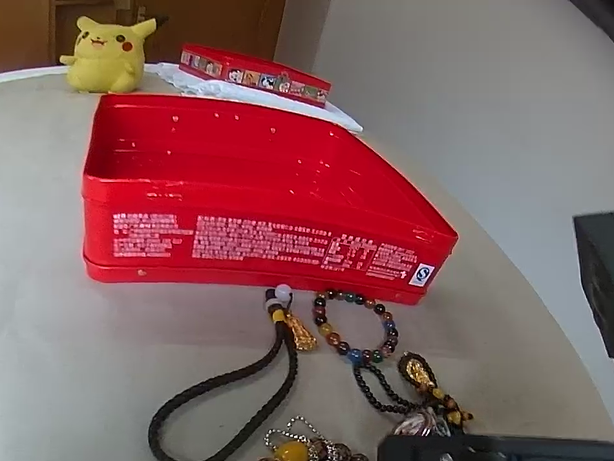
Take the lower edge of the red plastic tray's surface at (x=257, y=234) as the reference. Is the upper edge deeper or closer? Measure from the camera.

Closer

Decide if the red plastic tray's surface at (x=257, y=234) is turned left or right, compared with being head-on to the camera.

Right

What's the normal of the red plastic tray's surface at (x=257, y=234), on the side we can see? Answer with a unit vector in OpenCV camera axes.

[0.33, 0.53, -0.78]

